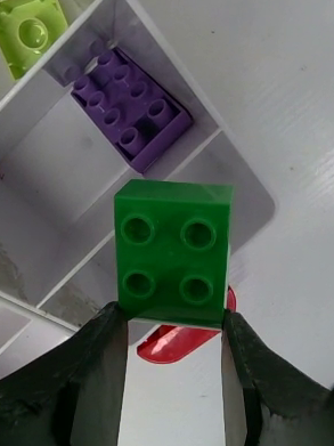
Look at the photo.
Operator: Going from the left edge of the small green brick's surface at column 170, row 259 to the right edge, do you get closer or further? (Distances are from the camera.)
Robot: closer
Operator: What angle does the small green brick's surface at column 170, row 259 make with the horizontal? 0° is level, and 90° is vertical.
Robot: 16 degrees
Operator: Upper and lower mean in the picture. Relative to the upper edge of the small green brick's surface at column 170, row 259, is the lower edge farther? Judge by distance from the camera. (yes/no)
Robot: yes
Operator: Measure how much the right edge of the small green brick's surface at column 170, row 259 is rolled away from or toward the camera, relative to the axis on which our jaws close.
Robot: toward by 5 degrees
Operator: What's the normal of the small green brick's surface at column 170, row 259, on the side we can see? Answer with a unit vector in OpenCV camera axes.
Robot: [-0.15, 0.38, -0.91]
